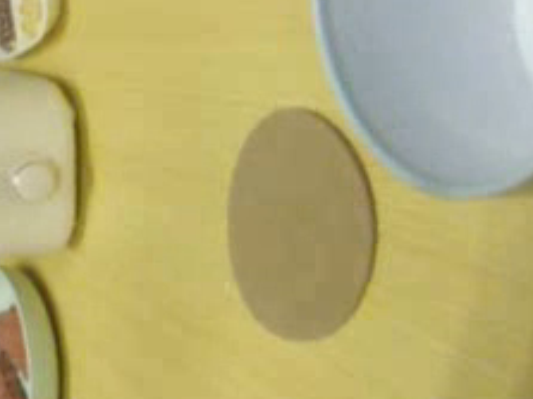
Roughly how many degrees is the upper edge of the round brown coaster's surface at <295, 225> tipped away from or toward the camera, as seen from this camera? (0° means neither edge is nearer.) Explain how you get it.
Normal (right, down, forward): (-0.83, 0.02, -0.56)
Result: Toward the camera by 3°
